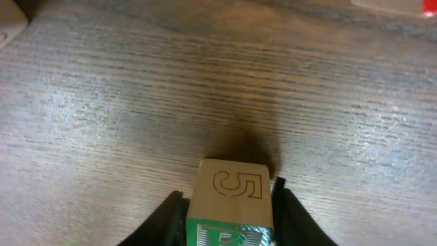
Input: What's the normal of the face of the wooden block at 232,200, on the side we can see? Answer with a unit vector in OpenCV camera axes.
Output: [0.02, -0.79, -0.61]
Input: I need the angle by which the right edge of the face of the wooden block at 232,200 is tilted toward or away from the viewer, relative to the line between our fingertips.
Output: 1° away
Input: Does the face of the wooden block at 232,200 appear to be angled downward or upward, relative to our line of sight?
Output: up
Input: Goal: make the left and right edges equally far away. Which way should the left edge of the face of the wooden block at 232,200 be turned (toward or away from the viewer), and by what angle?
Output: turn it 5° away from the viewer
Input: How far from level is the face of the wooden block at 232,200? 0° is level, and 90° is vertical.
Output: 84°
